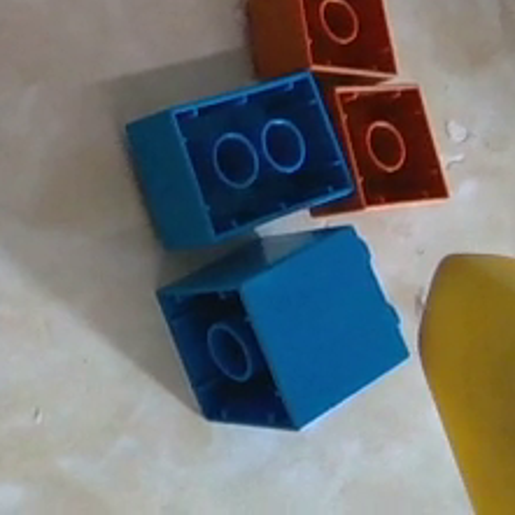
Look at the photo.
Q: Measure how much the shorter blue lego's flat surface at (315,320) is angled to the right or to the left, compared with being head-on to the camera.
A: To the right by 42 degrees
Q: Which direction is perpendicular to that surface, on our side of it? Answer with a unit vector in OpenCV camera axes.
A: [0.63, -0.12, -0.76]
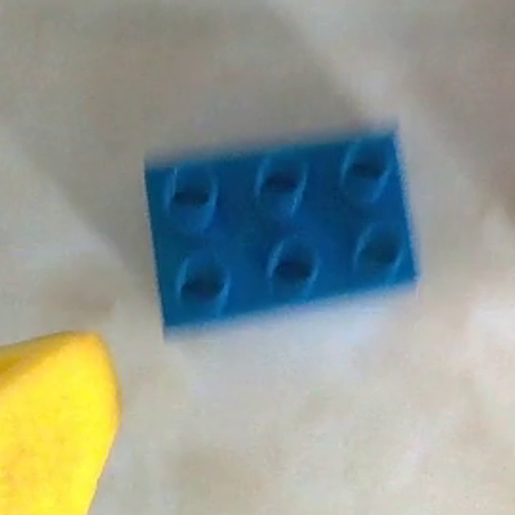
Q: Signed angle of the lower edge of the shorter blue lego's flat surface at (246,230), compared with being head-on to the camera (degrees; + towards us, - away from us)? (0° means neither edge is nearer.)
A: 0
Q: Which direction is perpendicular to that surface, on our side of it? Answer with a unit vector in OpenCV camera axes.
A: [-0.02, 0.04, -1.00]
